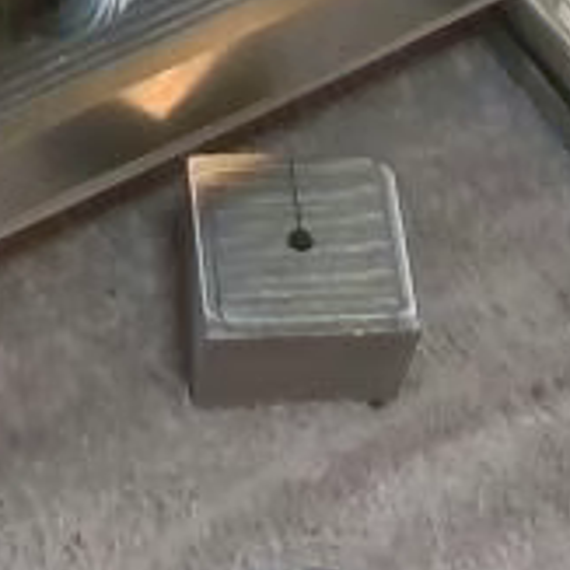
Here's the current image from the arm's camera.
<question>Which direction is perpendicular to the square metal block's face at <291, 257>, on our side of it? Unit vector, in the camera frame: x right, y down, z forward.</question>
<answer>[0.06, -0.48, -0.87]</answer>
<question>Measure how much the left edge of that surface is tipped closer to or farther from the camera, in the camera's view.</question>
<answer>4° closer to the camera</answer>
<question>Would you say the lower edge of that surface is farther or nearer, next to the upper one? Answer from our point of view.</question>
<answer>Nearer</answer>
